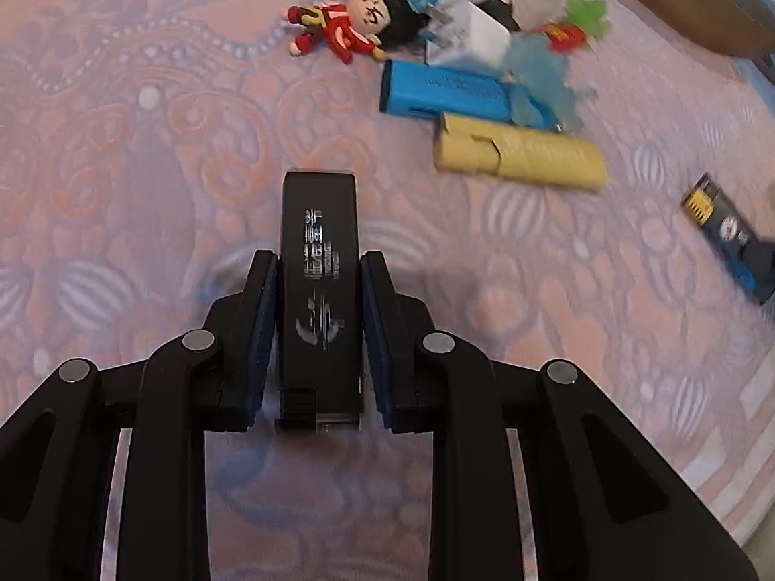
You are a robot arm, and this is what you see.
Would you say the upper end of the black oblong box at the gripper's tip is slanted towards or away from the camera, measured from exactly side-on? Away.
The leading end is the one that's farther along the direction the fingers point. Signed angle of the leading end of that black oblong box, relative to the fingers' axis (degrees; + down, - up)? -42
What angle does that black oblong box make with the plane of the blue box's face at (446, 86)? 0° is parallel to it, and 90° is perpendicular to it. 2°.
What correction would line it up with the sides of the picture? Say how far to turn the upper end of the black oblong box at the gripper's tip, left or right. Turn it 1° right.
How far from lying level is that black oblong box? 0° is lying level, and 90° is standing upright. 2°.
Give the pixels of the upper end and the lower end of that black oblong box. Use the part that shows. (315, 170) and (320, 430)
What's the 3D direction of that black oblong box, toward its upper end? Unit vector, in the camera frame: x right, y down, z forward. x=-0.08, y=-0.97, z=0.24
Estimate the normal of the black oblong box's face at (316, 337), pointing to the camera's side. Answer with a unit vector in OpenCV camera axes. x=0.17, y=-0.21, z=-0.96
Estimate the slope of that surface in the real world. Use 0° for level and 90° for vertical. 5°.
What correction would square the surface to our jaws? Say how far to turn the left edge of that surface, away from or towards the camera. Turn it 1° towards the camera.
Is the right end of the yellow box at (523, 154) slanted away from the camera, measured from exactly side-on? Yes.
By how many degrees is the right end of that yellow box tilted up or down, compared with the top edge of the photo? 10° down.
